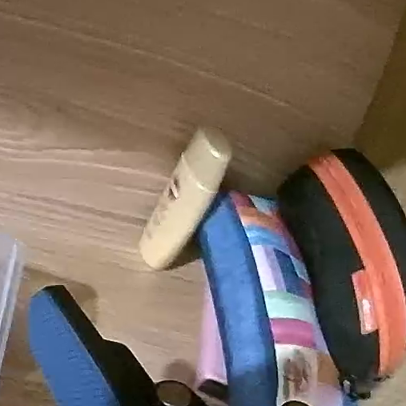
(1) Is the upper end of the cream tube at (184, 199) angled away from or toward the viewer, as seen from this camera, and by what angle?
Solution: Toward by 30 degrees.
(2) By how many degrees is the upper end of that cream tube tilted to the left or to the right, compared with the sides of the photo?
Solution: Right by 27 degrees.
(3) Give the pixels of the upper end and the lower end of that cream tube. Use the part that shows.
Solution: (217, 131) and (147, 265)
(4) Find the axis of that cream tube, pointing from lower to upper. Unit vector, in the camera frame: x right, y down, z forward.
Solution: [0.45, -0.76, -0.47]
